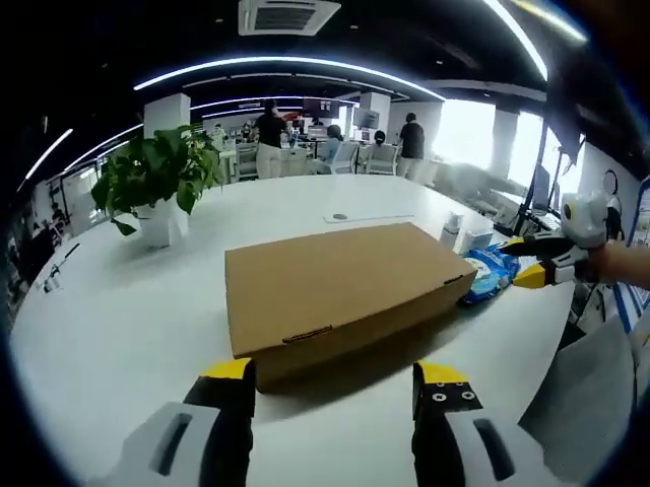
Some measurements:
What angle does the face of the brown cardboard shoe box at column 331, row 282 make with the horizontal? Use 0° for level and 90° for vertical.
1 degree

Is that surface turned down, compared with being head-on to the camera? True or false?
False

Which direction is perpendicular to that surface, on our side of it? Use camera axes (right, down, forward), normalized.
x=0.01, y=-0.87, z=-0.50

